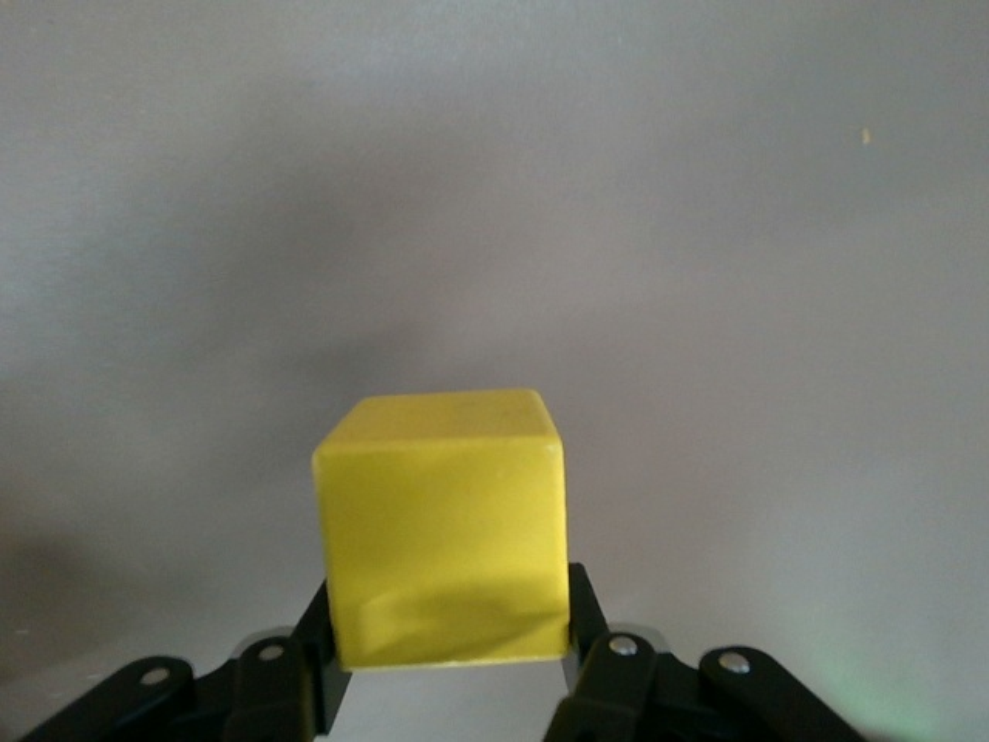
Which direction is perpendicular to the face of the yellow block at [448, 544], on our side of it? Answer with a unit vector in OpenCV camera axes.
(-0.01, 0.17, -0.99)
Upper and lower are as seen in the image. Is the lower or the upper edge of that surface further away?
Lower
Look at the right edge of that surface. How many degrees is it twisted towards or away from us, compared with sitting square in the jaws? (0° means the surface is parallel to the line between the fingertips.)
Towards by 1 degree
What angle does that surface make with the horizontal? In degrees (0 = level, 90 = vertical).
18 degrees
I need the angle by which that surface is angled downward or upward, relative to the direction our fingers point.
Down by 3 degrees
